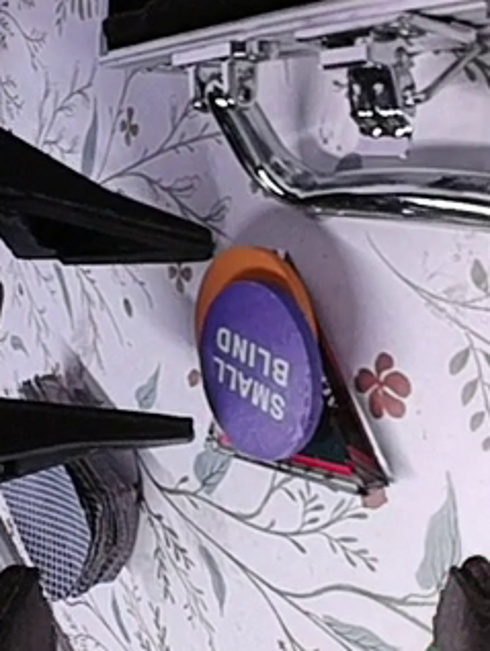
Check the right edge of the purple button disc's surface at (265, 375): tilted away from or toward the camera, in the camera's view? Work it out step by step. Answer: Normal (right, down, forward): [-0.80, 0.11, -0.59]
Result: toward
